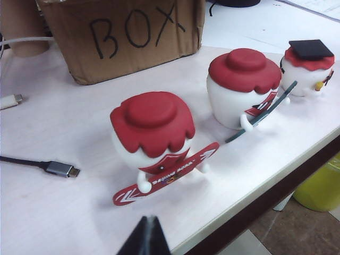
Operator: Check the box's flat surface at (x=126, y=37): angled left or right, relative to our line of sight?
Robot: Right
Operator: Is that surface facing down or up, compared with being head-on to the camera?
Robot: Down
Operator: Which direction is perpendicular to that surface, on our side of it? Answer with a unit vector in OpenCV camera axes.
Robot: x=0.44, y=0.63, z=-0.64
